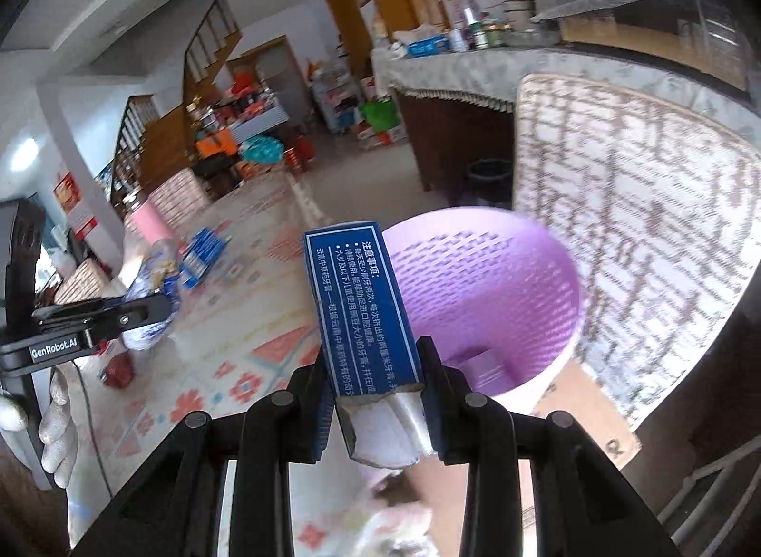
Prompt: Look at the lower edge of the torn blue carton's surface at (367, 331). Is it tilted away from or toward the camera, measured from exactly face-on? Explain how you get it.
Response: Normal (right, down, forward): (-0.01, -0.55, -0.84)
Result: toward the camera

